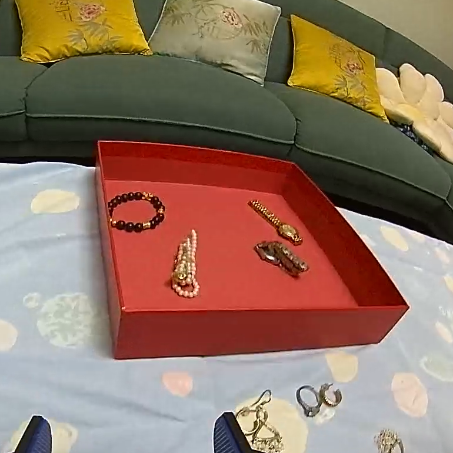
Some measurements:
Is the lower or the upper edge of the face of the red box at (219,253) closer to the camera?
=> the lower edge
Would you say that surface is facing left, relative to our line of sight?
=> no
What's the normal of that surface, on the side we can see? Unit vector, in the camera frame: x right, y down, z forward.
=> [0.29, -0.80, -0.53]
